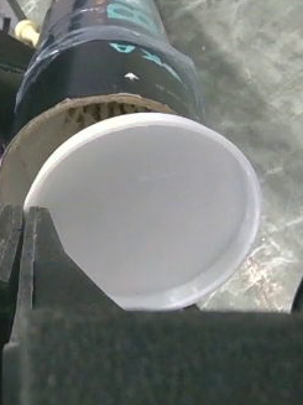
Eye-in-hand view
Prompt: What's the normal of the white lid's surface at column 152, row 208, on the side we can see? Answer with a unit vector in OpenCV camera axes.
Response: [0.16, 0.48, -0.86]

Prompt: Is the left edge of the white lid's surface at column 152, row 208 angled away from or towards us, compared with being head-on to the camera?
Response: Towards.

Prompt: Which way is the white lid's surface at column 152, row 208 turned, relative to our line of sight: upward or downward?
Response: Down.

